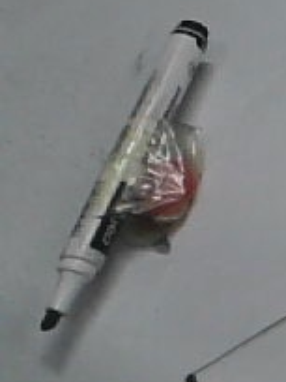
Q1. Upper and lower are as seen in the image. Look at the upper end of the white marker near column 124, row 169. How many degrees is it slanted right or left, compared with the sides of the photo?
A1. 26 degrees right

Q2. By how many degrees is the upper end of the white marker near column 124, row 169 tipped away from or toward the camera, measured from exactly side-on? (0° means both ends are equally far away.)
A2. 23 degrees away from the camera

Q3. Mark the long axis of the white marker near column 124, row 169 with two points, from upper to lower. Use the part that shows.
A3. column 195, row 22 and column 46, row 331

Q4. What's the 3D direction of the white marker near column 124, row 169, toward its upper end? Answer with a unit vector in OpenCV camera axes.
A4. x=0.34, y=-0.86, z=0.37

